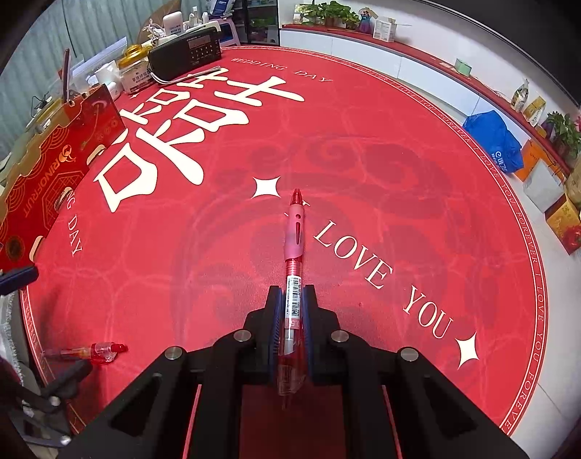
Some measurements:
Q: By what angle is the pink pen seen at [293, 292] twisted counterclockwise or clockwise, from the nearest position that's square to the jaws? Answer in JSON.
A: {"direction": "CW", "degrees": 2}
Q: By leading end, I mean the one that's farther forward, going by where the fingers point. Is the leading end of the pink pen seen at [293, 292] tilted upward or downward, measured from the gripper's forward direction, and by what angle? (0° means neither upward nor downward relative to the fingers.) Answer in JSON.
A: {"direction": "up", "degrees": 47}
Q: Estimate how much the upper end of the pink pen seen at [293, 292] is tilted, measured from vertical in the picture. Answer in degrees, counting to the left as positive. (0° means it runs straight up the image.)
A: -1
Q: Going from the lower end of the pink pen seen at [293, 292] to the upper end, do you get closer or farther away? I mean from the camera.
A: Farther away.
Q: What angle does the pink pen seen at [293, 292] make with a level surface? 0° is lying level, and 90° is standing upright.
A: 1 degree.
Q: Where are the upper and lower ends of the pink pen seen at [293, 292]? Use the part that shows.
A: [295, 188] and [290, 395]
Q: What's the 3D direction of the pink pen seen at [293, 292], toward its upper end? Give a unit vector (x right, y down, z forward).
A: (0.03, -0.87, 0.49)
